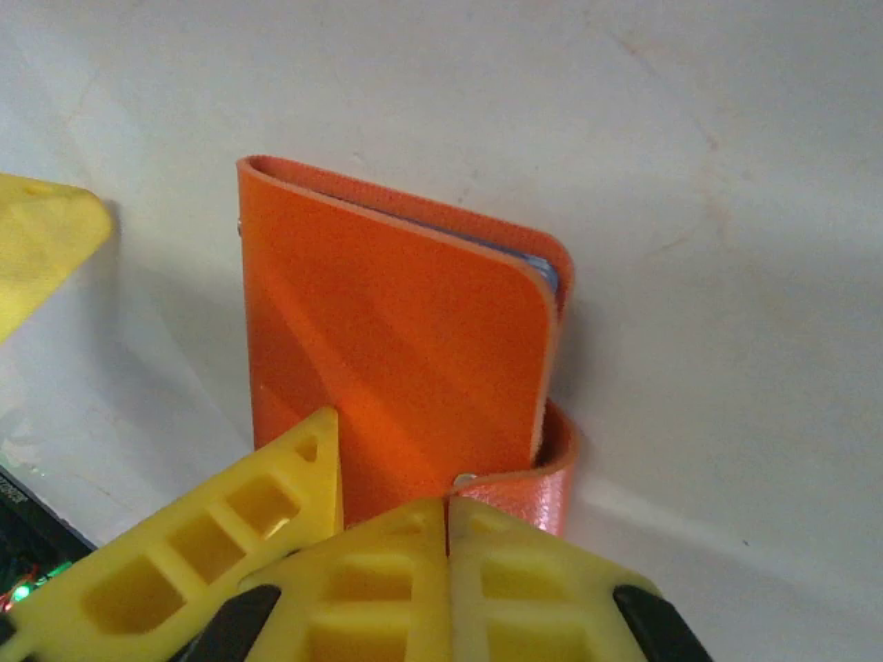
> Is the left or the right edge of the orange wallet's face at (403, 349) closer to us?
the right edge
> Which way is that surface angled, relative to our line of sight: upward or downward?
downward
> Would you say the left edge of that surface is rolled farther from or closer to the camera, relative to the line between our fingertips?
farther from the camera
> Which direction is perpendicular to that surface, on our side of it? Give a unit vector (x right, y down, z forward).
x=-0.50, y=0.31, z=-0.80
